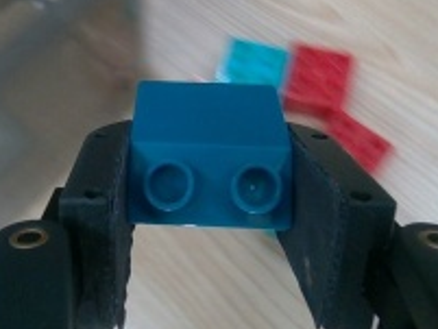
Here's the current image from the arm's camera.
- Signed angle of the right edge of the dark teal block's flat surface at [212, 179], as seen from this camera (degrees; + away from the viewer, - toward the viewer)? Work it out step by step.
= Normal (right, down, forward): (0.07, 0.25, -0.97)
Result: 4
